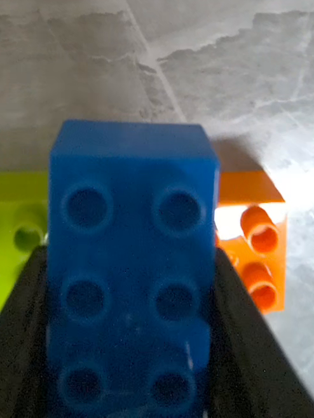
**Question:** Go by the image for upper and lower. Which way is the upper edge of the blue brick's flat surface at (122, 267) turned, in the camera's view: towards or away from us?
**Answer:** Towards us.

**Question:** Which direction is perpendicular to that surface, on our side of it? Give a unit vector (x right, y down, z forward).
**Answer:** [0.10, 0.24, -0.96]

